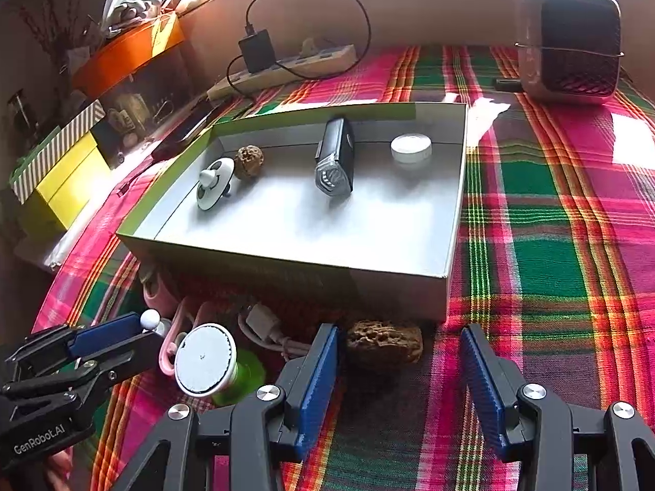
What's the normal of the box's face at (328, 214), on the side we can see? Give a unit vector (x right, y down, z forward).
x=-0.29, y=-0.63, z=-0.72
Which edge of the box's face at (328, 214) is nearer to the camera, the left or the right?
the right edge
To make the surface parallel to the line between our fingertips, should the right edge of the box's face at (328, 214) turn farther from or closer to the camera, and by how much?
turn it farther from the camera by 7°
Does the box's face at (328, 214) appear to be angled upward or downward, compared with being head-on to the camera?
upward
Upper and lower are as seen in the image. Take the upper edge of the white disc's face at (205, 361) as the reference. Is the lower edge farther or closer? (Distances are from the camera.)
closer
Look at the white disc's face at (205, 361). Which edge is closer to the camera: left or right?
the right edge
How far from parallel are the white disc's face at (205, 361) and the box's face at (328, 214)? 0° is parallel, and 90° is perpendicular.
2°
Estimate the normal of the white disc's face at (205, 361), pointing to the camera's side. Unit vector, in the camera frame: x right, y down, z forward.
x=-0.28, y=-0.64, z=-0.71
